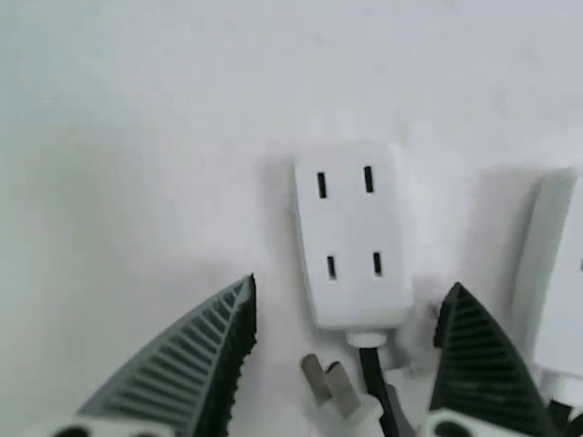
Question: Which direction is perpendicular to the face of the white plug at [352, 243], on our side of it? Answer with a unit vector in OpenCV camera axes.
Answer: (-0.19, 0.07, -0.98)

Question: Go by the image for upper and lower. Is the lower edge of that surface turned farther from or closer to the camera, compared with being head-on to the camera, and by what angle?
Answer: Farther from the camera by 7 degrees.

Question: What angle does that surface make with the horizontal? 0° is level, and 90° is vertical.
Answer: 3 degrees.

